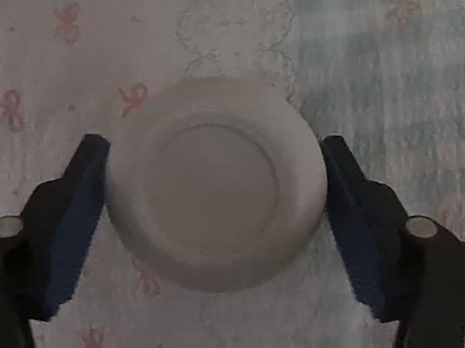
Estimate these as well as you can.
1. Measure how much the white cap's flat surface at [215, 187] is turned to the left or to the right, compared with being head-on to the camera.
left by 3 degrees
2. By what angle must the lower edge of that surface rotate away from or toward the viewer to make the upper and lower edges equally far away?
turn it toward the viewer by 5 degrees
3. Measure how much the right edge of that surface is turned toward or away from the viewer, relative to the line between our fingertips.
toward by 4 degrees
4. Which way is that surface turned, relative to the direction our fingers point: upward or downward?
up
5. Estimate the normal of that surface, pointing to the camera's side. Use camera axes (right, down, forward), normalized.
[-0.01, 0.06, -1.00]
